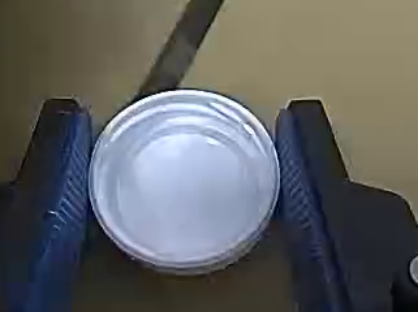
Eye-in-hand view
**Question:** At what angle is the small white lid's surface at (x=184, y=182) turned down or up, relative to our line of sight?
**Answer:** up by 15 degrees

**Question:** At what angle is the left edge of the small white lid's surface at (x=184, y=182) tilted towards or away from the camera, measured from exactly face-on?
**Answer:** away by 2 degrees

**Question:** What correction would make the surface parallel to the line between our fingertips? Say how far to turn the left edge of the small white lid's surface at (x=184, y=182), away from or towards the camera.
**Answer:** turn it towards the camera by 2 degrees

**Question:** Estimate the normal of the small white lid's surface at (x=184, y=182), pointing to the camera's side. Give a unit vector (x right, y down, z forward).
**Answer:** (-0.01, -0.29, -0.96)

